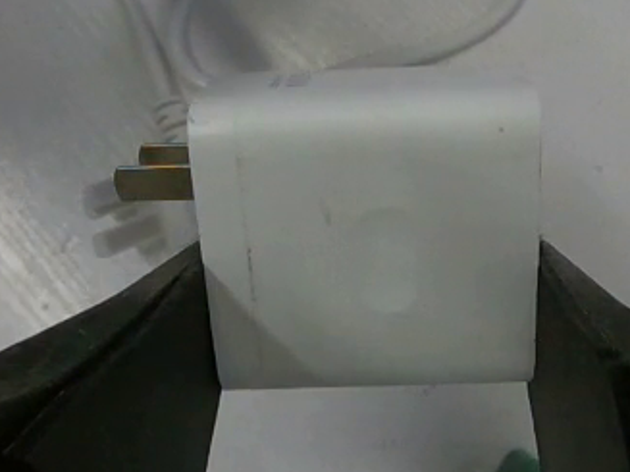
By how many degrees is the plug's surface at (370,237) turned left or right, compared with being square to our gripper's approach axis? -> 2 deg right
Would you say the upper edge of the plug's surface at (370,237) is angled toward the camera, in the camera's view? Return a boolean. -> true
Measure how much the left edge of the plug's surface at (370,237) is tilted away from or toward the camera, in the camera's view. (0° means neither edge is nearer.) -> 2 deg away
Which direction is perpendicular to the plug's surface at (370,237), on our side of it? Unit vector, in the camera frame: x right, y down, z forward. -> (-0.09, 0.38, -0.92)
